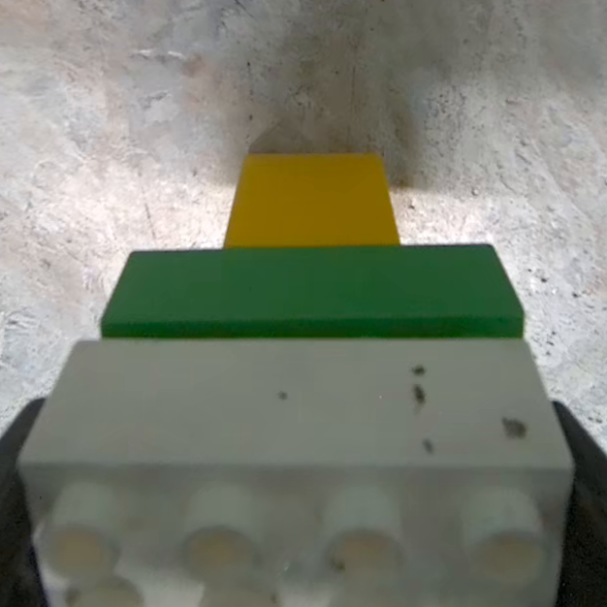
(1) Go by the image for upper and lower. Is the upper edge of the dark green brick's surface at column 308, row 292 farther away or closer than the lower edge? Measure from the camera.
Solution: farther away
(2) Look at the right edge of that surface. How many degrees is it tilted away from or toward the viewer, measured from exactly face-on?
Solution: 2° toward
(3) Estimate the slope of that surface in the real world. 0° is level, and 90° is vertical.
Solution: 83°
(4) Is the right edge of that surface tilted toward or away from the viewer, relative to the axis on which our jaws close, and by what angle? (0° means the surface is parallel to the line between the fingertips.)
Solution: 2° toward
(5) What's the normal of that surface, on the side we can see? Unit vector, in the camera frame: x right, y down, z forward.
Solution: [-0.02, -0.75, -0.66]
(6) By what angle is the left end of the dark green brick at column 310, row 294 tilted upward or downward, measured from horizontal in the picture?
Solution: 0°
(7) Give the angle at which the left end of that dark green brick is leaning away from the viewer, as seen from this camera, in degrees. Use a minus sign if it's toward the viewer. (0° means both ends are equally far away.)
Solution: 1
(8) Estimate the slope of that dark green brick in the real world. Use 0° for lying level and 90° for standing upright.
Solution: 1°
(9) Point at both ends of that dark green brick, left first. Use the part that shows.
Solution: column 103, row 293 and column 521, row 295
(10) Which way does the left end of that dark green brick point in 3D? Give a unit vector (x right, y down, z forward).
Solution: [-1.00, 0.00, 0.02]
